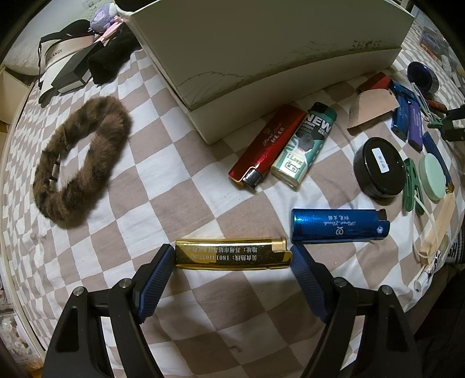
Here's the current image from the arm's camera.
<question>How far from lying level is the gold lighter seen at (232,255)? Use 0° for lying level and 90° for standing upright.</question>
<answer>1 degree.</answer>
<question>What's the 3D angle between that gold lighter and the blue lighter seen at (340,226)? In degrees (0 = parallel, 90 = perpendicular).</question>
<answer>6 degrees.</answer>
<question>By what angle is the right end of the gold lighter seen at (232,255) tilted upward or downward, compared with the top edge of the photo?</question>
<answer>0 degrees.</answer>
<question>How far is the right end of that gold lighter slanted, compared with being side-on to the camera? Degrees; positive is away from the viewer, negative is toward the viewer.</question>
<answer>-6</answer>
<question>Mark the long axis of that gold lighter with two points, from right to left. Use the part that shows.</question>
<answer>(291,253) and (174,253)</answer>
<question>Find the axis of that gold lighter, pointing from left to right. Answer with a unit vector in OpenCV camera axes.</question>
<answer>x=1.00, y=-0.03, z=-0.09</answer>
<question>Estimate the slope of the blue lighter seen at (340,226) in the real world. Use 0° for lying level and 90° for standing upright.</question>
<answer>4 degrees.</answer>
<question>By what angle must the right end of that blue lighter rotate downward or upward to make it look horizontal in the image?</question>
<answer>Turn it 1 degree down.</answer>
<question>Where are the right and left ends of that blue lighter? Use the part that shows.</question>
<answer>(390,224) and (290,226)</answer>
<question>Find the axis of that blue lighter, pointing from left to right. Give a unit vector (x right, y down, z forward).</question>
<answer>x=0.98, y=0.01, z=-0.18</answer>
